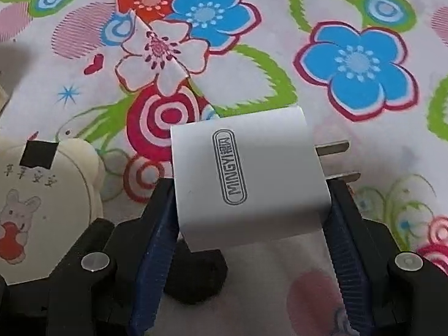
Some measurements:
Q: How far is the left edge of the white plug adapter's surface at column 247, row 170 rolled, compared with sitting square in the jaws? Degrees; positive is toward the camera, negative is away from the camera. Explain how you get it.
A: Normal (right, down, forward): x=-0.10, y=-0.47, z=-0.88
Line between the fingertips: x=1.00, y=0.01, z=-0.07
Result: -2
